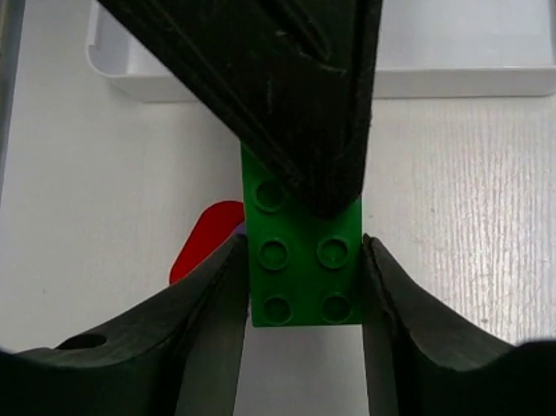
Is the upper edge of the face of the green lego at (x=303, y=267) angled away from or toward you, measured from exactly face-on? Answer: Toward.
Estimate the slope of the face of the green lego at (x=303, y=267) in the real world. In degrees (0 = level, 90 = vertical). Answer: 23°.
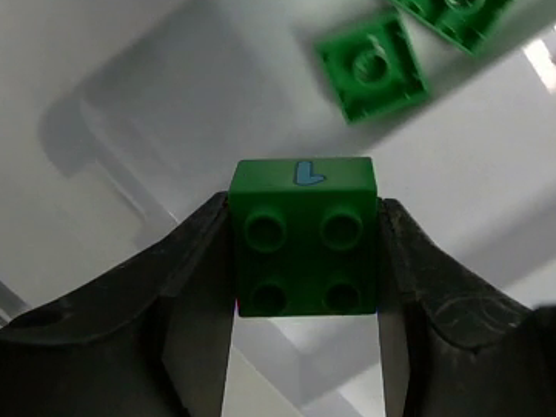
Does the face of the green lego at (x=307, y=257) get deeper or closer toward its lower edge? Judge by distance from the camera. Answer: Deeper.
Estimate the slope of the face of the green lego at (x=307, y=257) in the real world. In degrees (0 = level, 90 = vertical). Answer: 4°.
